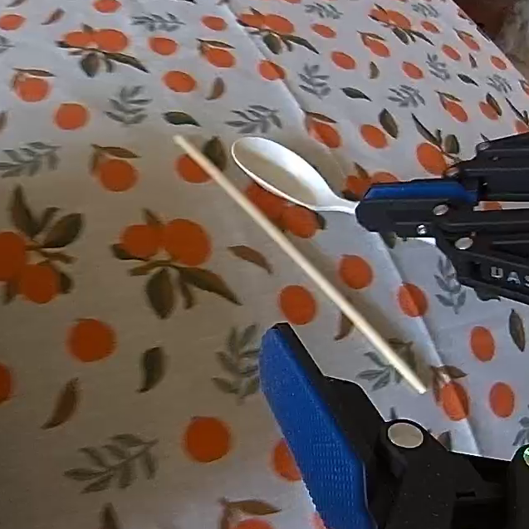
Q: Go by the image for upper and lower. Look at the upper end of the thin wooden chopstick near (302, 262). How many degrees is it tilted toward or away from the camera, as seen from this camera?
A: Away by 7°
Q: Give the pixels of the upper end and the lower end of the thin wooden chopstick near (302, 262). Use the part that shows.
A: (173, 136) and (424, 393)
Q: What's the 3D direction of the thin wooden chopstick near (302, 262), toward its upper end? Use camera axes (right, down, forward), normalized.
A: [-0.69, -0.71, 0.16]
